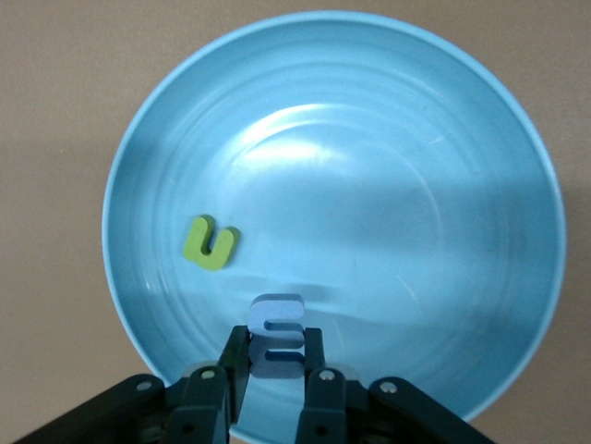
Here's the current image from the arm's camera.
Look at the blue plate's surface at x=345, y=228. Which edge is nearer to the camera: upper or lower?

Upper

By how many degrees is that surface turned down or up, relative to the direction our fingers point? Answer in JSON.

{"direction": "down", "degrees": 6}

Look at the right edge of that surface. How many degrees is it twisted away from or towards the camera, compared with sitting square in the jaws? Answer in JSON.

{"direction": "towards", "degrees": 7}

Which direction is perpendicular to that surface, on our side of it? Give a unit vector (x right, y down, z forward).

x=-0.14, y=0.17, z=-0.98

